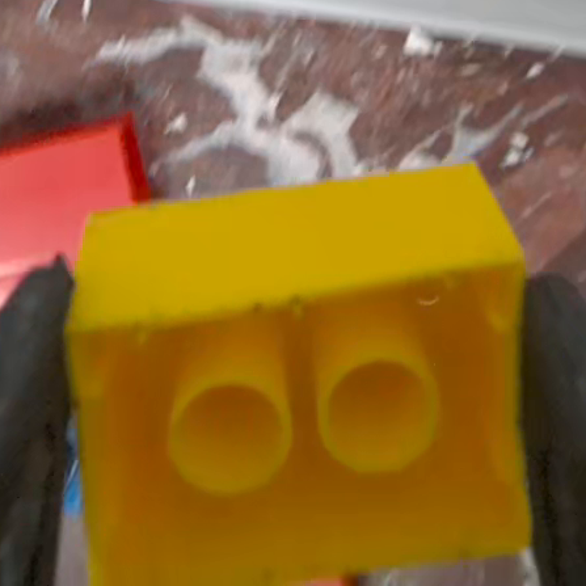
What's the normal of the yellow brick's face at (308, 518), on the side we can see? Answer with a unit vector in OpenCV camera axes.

[0.08, 0.45, -0.89]

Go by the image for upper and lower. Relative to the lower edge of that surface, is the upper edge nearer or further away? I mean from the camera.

nearer

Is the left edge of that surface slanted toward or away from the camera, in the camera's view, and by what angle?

toward by 7 degrees

